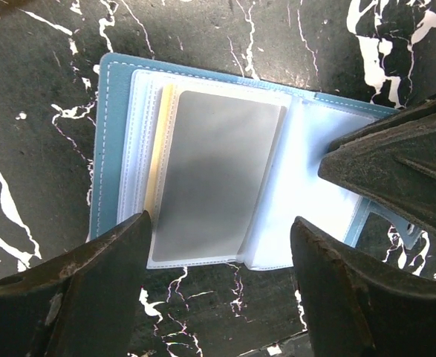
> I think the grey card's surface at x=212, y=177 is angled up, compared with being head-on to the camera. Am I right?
no
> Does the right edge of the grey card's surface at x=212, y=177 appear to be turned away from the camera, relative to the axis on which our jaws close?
yes
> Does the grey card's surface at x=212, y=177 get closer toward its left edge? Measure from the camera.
yes
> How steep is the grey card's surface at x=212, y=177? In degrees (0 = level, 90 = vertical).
4°
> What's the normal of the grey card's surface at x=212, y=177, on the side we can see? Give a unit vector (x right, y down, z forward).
[0.25, 0.43, -0.87]
